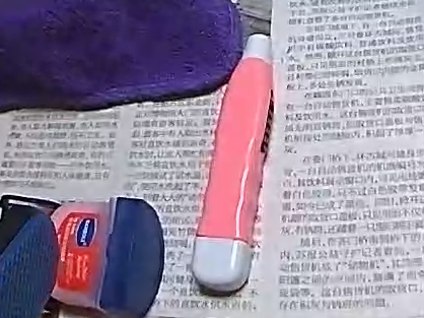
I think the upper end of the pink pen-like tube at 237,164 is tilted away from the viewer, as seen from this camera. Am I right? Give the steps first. Ends: upper 259,34; lower 217,293
Axis, lower to upper (right, down, forward): (0.17, -0.91, 0.37)
Result: yes
